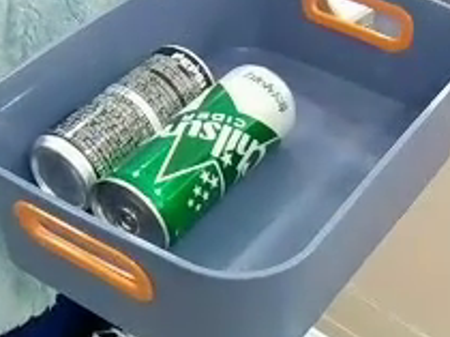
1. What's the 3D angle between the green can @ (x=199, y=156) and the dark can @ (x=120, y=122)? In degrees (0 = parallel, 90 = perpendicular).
2°
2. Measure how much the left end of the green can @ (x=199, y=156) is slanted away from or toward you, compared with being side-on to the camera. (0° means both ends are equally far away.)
36° toward me
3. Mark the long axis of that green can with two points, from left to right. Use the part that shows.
(x=117, y=234) and (x=281, y=80)
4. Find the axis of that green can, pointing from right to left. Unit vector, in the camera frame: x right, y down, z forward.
[-0.58, 0.57, -0.58]
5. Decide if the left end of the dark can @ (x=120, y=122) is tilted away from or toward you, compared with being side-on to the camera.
toward me
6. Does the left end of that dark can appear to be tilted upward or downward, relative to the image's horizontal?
downward
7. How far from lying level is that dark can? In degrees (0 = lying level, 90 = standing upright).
1°
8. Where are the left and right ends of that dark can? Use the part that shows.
(x=41, y=188) and (x=200, y=58)
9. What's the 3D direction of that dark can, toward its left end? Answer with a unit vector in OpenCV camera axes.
[-0.57, 0.55, -0.61]
